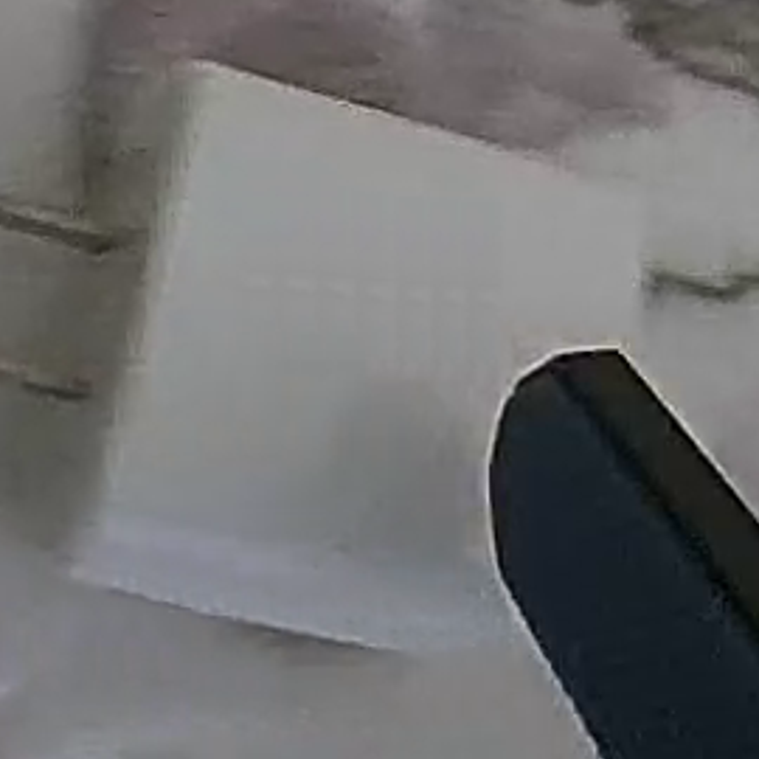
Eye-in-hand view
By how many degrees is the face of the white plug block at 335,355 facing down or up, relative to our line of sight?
Up by 5°

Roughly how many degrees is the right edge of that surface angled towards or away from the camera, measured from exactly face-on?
Away by 23°

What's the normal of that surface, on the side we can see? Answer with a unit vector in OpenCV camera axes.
(0.40, -0.07, -0.91)

